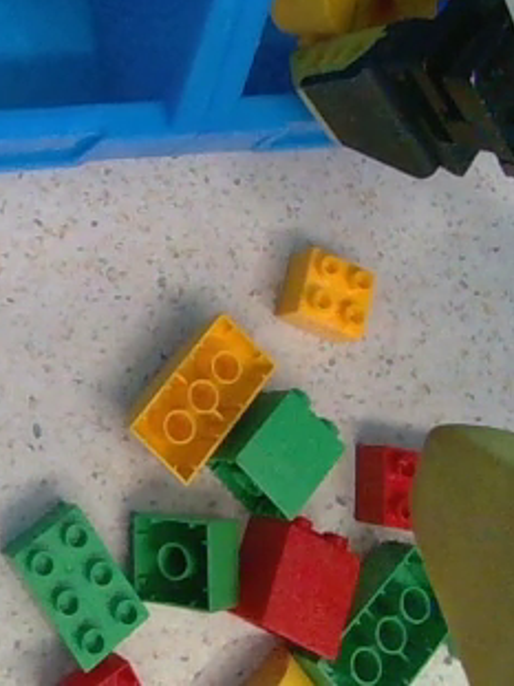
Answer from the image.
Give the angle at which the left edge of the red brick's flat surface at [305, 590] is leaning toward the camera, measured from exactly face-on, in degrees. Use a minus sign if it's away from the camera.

31

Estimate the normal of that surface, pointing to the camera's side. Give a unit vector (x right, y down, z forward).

(0.47, -0.09, -0.88)

